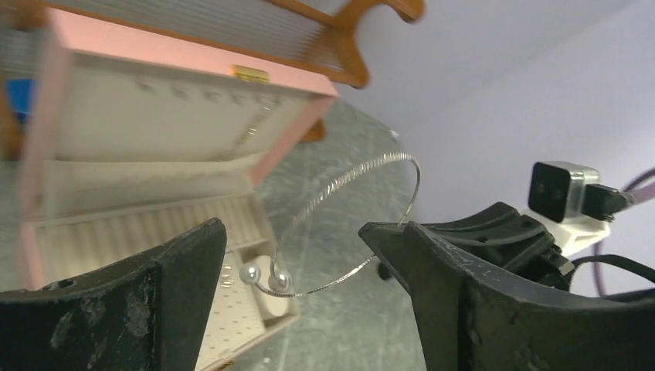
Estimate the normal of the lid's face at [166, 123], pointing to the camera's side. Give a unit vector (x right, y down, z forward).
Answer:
x=0.51, y=0.82, z=-0.27
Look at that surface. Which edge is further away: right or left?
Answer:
Right.
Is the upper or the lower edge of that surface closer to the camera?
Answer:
Upper.
